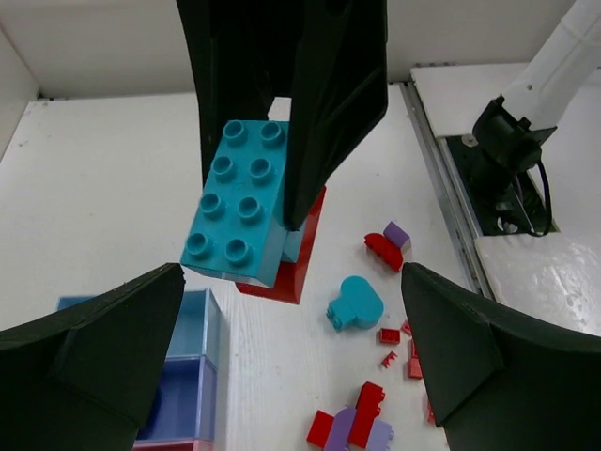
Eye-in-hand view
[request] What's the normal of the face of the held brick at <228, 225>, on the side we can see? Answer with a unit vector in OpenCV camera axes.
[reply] x=-0.22, y=-0.36, z=-0.90
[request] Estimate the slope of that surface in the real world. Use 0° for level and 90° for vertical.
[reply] 17°.
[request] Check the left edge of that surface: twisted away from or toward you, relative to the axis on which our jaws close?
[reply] Away.
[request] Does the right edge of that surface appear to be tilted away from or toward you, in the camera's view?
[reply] Toward.
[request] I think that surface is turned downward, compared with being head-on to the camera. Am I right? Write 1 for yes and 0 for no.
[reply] 0
